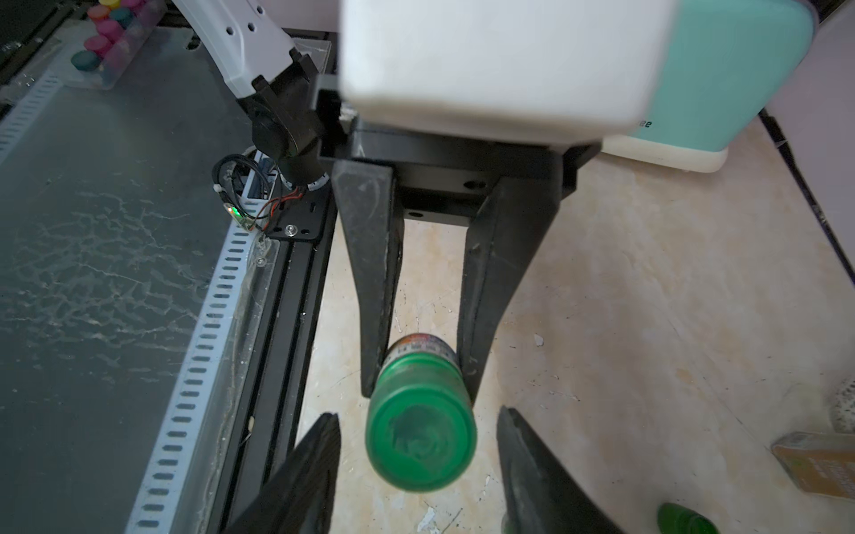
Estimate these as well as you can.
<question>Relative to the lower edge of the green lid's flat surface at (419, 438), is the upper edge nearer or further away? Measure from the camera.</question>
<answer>nearer</answer>
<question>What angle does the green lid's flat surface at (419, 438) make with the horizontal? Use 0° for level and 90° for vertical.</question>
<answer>30 deg</answer>
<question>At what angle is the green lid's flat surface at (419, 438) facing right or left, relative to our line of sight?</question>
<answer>1 deg right</answer>
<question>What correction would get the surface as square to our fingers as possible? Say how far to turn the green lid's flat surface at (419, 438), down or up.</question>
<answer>turn it 22 deg down</answer>
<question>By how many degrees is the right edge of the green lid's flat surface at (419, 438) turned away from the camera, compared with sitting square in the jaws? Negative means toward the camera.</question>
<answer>1</answer>
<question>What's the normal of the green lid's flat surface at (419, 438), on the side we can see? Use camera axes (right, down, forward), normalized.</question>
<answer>(0.05, 0.11, -0.99)</answer>
